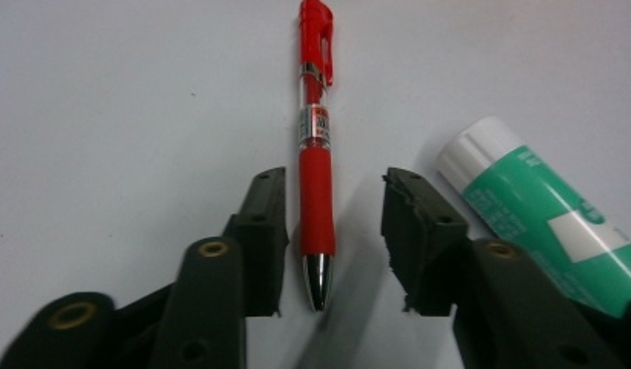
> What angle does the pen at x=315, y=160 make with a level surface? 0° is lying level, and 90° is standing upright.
1 degree
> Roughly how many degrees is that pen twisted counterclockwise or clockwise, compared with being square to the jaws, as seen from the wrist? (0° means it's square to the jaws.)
0 degrees
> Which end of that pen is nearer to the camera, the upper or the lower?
lower
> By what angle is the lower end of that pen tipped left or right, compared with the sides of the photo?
1 degree right
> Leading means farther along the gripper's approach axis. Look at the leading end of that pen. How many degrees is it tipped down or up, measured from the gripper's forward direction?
47 degrees up
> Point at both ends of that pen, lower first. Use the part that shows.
x=317, y=309 and x=312, y=0
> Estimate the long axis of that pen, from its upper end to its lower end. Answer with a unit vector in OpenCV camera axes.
x=0.01, y=0.90, z=-0.43
